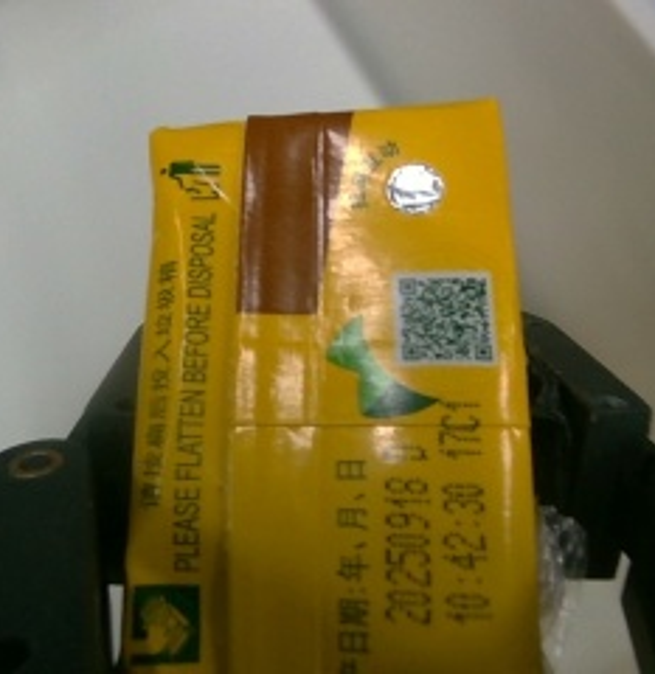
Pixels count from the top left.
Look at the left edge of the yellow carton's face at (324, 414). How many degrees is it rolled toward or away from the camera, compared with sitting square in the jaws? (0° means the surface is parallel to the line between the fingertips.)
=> 7 degrees away
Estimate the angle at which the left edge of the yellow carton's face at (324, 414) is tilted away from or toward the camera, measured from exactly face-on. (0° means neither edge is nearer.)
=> 5 degrees away
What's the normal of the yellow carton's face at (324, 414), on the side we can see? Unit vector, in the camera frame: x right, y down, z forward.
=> (-0.08, -0.24, -0.97)
